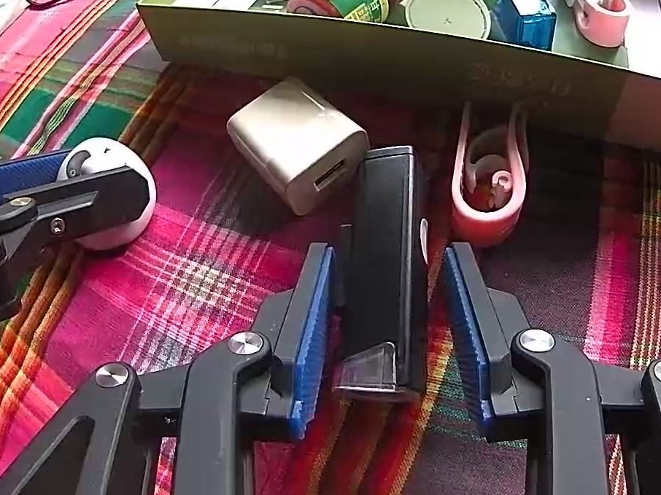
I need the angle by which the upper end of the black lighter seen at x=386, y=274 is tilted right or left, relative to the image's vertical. Right by 2 degrees
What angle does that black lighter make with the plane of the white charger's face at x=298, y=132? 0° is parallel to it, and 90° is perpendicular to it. 5 degrees
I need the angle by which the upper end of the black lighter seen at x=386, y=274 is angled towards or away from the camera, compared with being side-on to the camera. Away by 19 degrees
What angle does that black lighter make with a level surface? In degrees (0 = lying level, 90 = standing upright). 5 degrees
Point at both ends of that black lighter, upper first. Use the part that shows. x=390, y=145 and x=381, y=402
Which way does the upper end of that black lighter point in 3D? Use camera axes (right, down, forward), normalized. [0.09, -0.93, 0.35]
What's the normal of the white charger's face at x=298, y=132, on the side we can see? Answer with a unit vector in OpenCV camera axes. [-0.22, -0.44, -0.87]
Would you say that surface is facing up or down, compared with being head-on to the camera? Up
